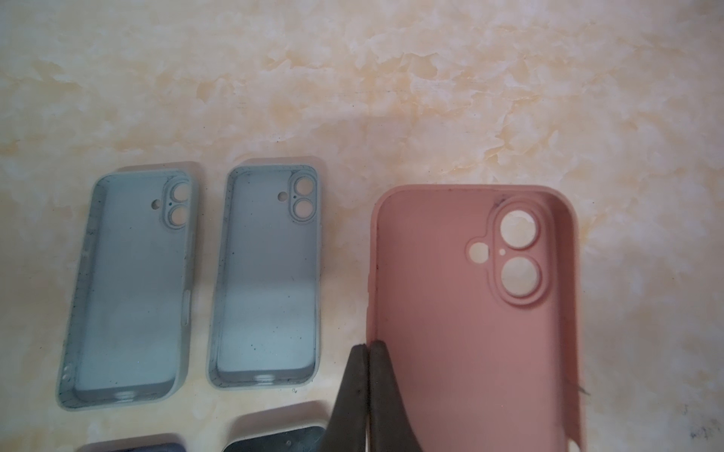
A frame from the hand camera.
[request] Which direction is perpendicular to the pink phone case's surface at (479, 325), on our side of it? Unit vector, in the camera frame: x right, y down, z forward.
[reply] [-0.07, -0.02, -1.00]
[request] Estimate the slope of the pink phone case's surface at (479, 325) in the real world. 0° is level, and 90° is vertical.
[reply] 13°.
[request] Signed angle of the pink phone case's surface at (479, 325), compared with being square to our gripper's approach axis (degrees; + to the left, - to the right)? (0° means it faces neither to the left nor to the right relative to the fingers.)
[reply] 5
